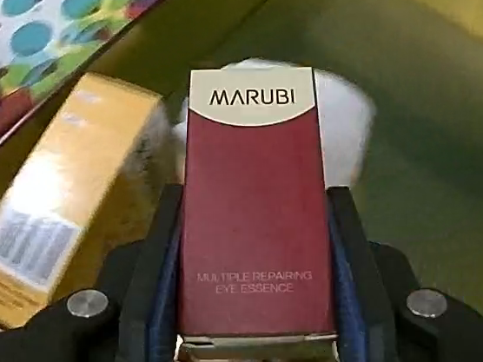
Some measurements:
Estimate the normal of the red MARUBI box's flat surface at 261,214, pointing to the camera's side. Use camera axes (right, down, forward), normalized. [-0.03, -0.42, -0.91]
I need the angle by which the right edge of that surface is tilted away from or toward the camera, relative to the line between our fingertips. Toward by 1 degree.
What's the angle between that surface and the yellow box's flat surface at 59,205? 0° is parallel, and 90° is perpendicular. 3 degrees.
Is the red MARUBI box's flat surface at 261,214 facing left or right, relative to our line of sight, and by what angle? 0 degrees.
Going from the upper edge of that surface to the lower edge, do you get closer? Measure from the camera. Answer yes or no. Yes.
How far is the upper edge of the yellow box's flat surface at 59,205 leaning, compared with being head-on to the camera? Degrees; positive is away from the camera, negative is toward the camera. 27
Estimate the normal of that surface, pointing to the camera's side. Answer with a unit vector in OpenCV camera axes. [-0.02, -0.47, -0.88]
